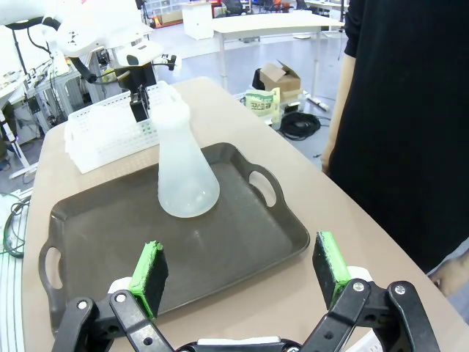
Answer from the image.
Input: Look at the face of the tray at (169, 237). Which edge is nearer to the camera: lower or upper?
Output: The lower edge
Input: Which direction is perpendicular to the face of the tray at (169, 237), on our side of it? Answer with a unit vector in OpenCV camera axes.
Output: [-0.06, -0.74, -0.67]
